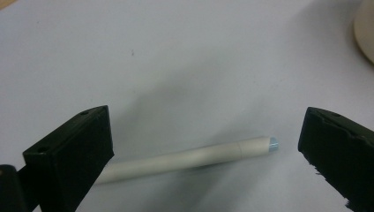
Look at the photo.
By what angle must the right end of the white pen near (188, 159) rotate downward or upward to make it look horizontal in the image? turn it down by 10°
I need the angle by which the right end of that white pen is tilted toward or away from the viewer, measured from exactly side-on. toward by 3°
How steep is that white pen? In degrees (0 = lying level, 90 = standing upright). 1°
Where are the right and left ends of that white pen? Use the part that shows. (278, 143) and (95, 175)
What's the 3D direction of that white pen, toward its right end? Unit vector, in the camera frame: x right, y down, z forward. x=0.98, y=-0.18, z=-0.01
